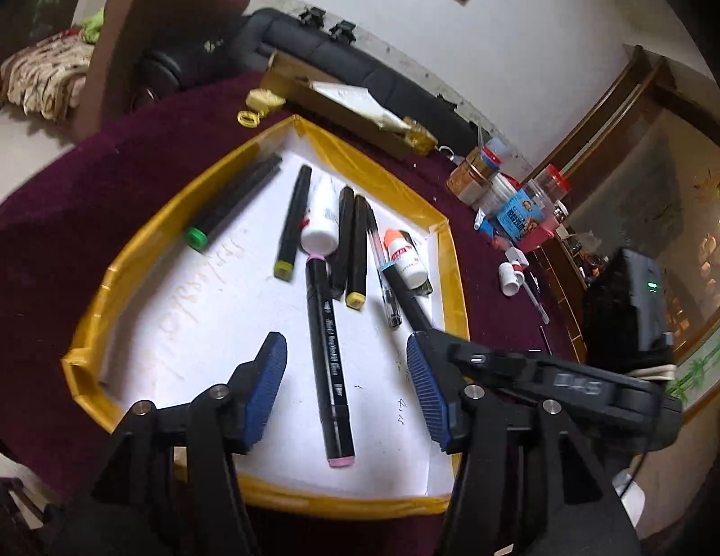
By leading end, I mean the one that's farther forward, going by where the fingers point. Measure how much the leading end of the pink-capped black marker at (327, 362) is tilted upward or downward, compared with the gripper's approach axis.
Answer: Up by 39 degrees
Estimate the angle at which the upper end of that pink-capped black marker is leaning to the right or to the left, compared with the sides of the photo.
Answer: Left by 7 degrees
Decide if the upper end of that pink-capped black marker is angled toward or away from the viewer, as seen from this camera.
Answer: Away
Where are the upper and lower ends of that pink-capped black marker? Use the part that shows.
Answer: (316, 256) and (341, 466)
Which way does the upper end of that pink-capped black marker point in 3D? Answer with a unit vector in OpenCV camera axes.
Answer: x=-0.17, y=-0.83, z=0.54
